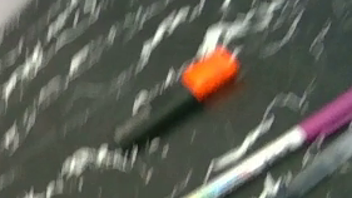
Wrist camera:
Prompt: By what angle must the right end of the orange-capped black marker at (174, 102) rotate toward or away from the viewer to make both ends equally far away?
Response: turn it 1 degree toward the viewer

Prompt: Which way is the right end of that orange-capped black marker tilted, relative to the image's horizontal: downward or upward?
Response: up

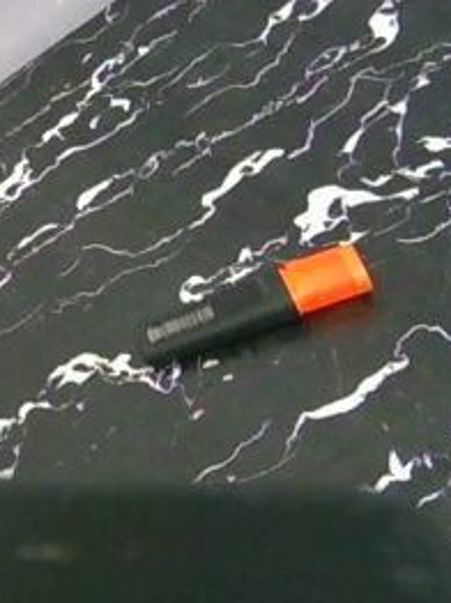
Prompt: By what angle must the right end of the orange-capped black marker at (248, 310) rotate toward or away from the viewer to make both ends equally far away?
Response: turn it 1 degree toward the viewer

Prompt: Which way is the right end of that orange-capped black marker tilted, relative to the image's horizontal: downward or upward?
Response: up

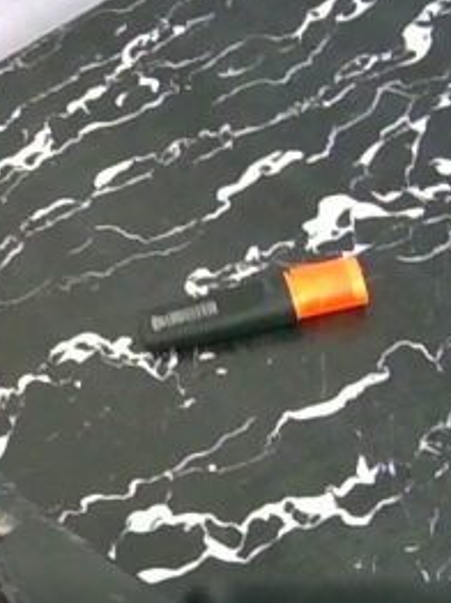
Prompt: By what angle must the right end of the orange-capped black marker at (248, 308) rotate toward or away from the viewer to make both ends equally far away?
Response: 0 degrees

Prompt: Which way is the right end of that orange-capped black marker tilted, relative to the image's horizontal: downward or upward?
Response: up

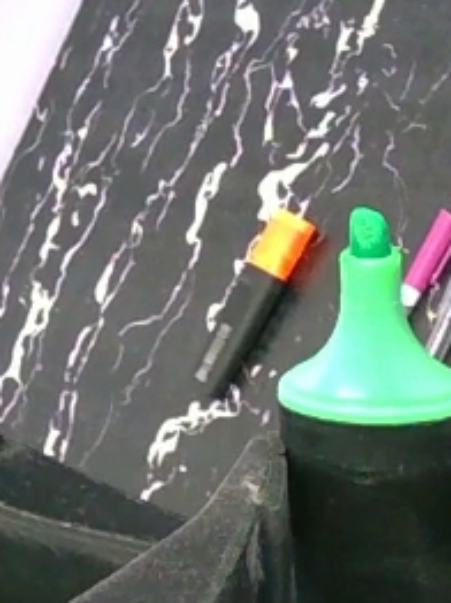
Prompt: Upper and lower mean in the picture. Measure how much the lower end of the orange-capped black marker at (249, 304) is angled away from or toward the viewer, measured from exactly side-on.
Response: 5 degrees away

